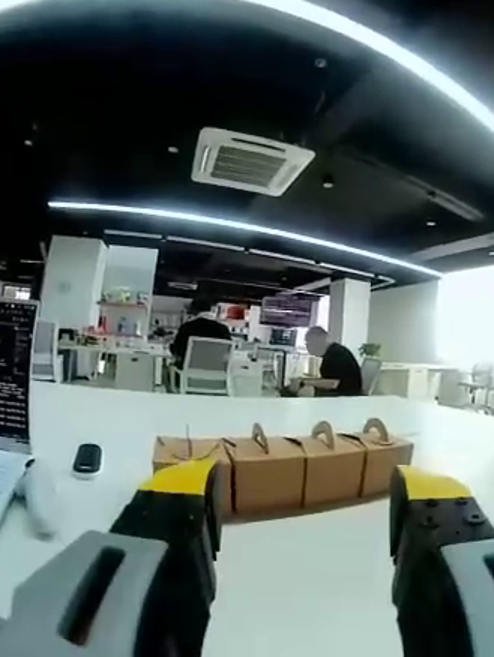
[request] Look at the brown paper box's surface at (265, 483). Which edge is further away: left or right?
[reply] Right.
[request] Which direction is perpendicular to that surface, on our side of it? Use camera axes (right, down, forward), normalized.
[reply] x=0.27, y=0.00, z=-0.96
